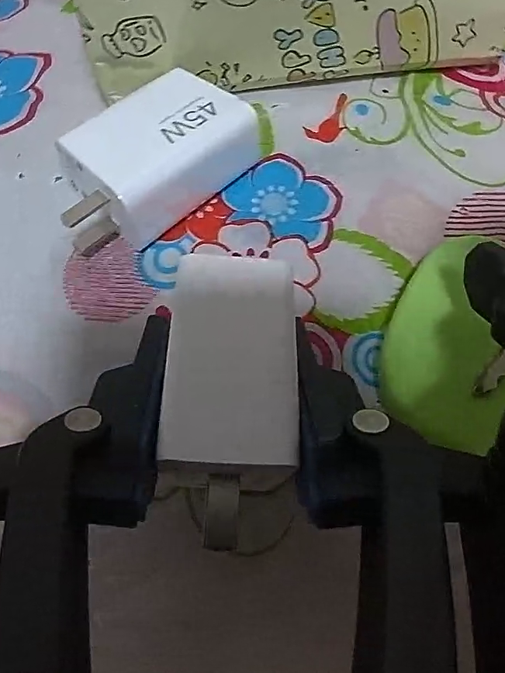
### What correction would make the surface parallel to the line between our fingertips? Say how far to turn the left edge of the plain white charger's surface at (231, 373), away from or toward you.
turn it 2 degrees away from me

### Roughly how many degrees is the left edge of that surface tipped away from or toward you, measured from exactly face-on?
5 degrees toward

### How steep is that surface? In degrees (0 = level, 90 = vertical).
7 degrees

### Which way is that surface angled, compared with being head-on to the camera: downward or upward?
up

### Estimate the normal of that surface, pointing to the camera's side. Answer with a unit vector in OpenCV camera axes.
(0.11, -0.43, -0.90)

